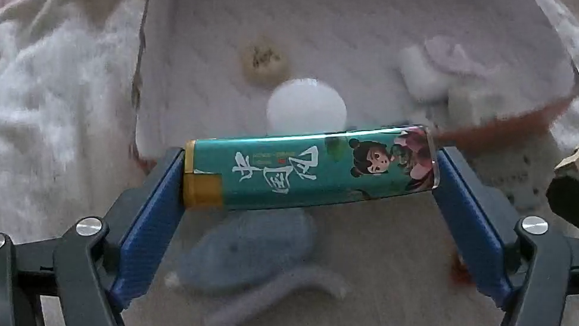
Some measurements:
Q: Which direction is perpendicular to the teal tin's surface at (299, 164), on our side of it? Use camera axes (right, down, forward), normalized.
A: [0.00, -0.24, -0.97]
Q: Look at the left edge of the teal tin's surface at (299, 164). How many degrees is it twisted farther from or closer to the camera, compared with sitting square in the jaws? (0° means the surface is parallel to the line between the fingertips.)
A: closer to the camera by 3°
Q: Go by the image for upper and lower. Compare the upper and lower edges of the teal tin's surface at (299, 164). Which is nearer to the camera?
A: the lower edge
